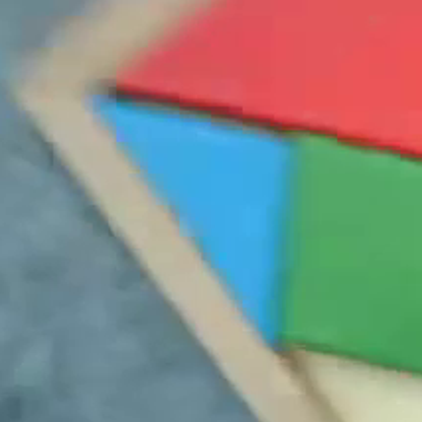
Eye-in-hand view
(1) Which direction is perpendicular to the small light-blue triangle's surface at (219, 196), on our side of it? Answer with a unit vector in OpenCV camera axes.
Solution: [-0.43, 0.02, -0.90]
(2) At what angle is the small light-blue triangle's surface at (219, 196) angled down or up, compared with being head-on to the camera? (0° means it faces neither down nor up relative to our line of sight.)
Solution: 0 degrees
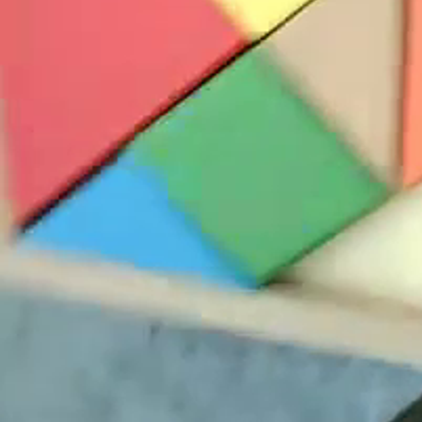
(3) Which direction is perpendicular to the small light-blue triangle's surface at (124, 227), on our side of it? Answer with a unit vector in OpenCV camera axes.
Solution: [-0.49, 0.43, -0.76]
